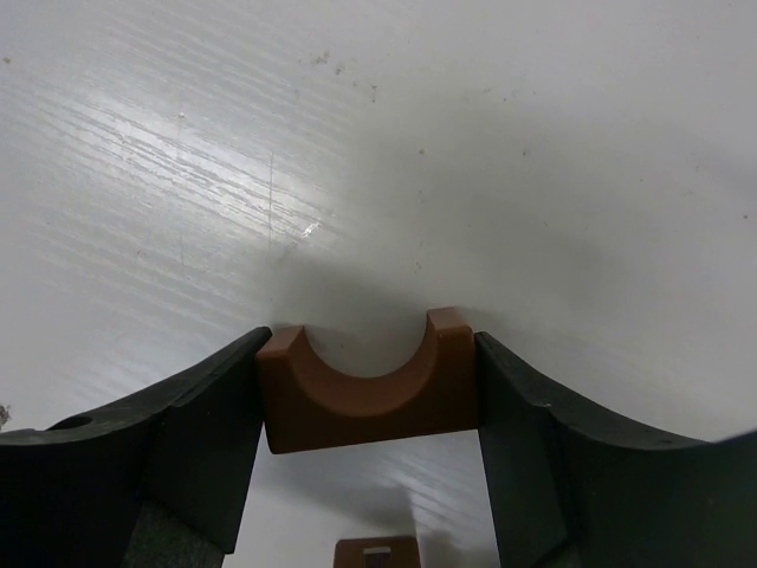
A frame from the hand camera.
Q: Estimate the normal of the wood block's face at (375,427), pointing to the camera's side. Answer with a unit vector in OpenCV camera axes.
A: [0.01, 0.11, -0.99]
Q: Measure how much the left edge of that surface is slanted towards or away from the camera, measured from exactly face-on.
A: 0°.
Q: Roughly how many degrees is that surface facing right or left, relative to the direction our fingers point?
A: 3° right.
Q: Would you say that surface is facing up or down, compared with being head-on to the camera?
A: Down.
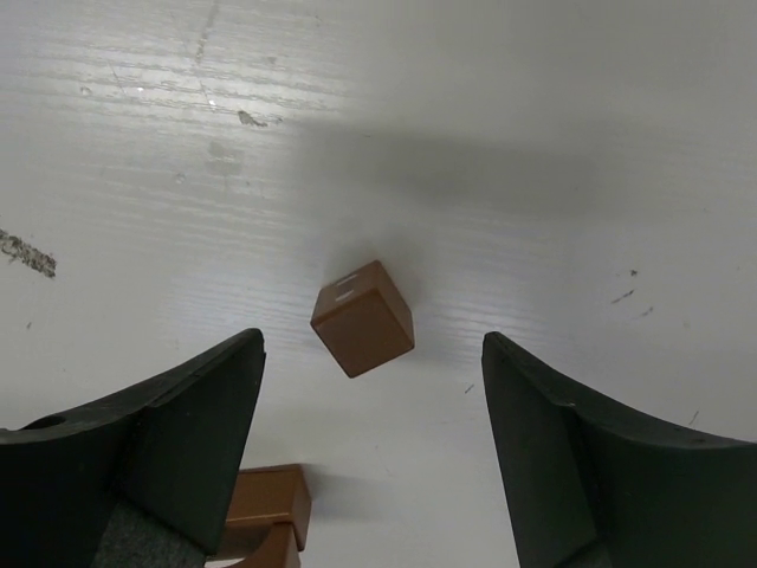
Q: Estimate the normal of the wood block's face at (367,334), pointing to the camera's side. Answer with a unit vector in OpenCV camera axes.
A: [0.01, 0.43, -0.91]
